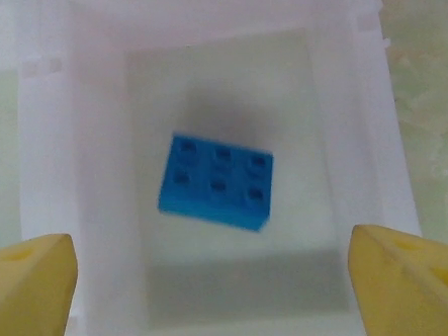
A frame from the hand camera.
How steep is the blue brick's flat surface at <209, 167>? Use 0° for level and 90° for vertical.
25 degrees
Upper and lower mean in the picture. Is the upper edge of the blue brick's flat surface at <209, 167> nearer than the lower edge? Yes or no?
no
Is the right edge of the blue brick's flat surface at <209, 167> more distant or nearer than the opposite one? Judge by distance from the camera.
more distant
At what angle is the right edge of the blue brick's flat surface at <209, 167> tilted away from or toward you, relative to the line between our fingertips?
away by 9 degrees
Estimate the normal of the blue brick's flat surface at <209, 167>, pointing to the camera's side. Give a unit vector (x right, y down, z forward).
x=0.17, y=-0.35, z=-0.92
